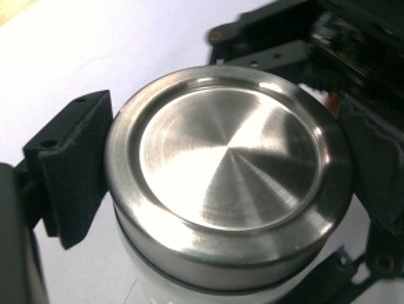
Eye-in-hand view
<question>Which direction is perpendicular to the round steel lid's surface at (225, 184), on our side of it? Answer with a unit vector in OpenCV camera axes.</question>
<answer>(0.03, -0.51, -0.86)</answer>
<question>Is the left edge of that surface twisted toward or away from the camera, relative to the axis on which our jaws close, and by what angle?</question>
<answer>Toward by 2 degrees</answer>
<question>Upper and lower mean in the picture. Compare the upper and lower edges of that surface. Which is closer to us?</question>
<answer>Lower</answer>
